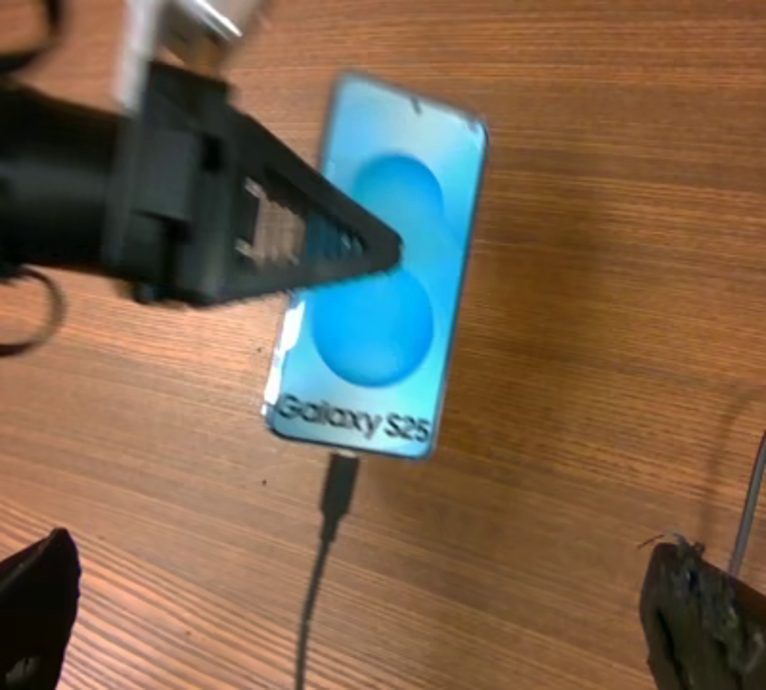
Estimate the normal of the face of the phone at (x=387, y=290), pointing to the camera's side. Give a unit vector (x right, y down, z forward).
[0.28, -0.02, -0.96]
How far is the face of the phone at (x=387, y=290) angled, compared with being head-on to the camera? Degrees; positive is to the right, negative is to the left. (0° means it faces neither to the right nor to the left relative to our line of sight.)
17
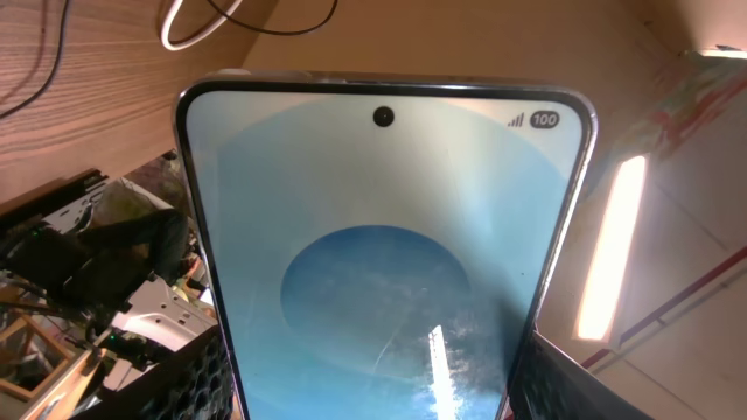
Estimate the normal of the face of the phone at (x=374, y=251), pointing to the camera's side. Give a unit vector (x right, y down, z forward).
[-0.02, 0.42, -0.91]
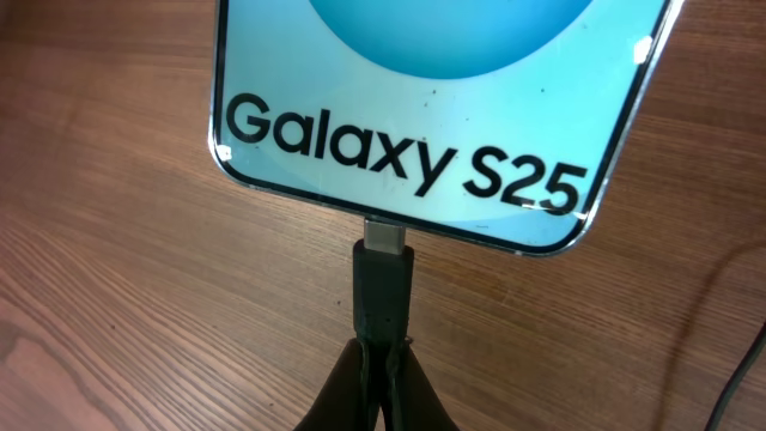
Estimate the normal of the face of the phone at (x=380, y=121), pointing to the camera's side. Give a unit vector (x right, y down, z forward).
[-0.23, 0.17, -0.96]
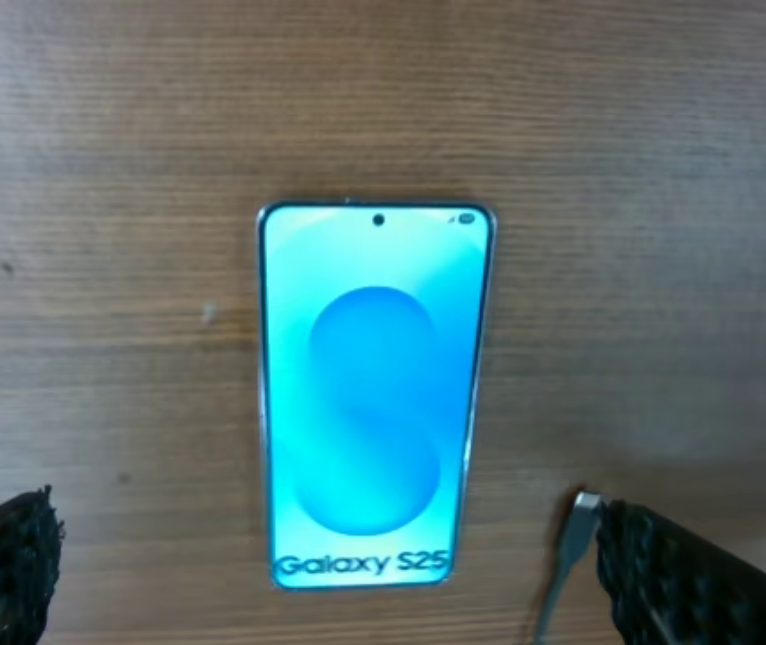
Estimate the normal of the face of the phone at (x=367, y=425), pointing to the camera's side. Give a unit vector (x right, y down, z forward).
[0.17, 0.34, -0.93]
